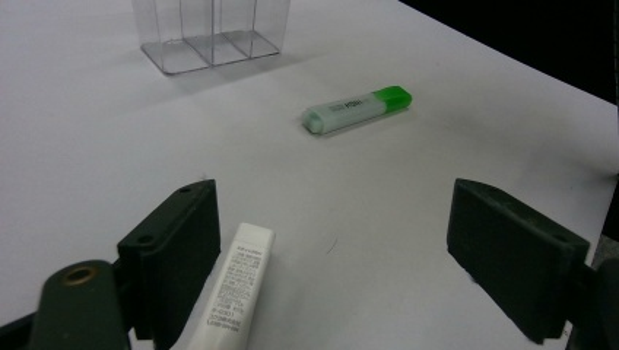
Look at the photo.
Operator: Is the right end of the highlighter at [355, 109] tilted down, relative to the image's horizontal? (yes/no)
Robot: no
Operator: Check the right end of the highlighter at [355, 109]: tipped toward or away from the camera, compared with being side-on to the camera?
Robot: away
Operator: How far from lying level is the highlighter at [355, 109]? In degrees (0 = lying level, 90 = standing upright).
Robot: 0 degrees
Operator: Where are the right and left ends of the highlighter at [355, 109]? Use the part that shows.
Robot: [411, 92] and [303, 125]
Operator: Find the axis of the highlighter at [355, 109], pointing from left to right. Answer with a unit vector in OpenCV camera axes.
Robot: x=0.78, y=-0.33, z=0.54
